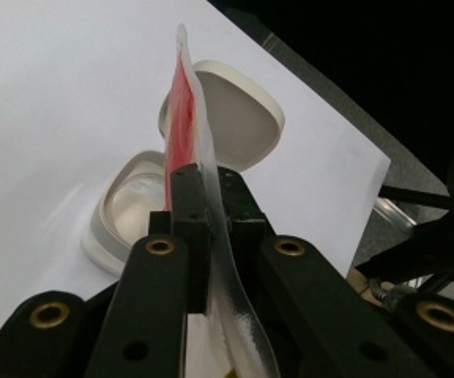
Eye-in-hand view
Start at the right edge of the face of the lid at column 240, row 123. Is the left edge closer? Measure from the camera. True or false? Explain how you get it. Normal (right, down, forward): x=-0.41, y=0.71, z=-0.57
Result: false
